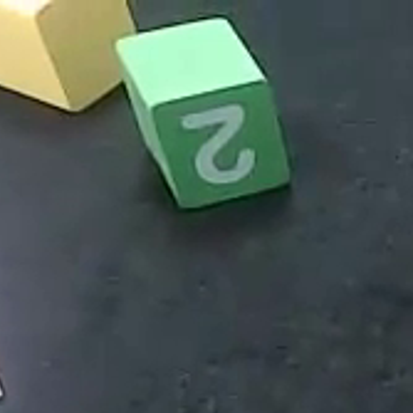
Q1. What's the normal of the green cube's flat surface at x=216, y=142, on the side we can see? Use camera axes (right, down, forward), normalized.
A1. (0.21, 0.49, -0.85)

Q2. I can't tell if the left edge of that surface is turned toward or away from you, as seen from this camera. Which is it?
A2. toward

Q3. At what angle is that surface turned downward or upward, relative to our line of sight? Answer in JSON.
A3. {"direction": "down", "degrees": 28}

